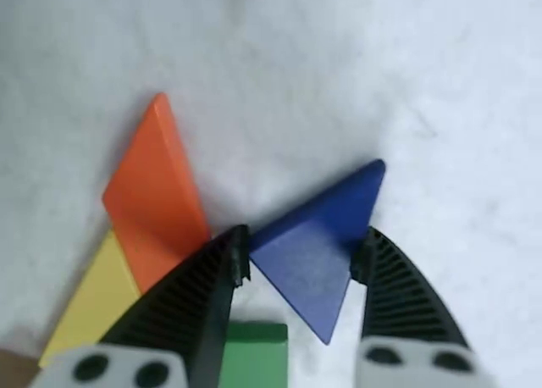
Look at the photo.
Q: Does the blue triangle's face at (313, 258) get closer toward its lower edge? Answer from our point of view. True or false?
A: false
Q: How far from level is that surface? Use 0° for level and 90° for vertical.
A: 5°
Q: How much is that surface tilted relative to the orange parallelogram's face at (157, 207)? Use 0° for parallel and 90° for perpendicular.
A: 5°
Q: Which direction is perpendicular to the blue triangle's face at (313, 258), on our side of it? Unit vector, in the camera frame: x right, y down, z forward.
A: (0.03, 0.44, -0.90)
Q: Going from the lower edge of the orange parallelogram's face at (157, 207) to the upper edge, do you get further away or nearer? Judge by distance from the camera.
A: nearer
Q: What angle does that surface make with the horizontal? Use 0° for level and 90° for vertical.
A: 1°
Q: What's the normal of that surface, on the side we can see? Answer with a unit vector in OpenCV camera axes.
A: (-0.05, 0.43, -0.90)
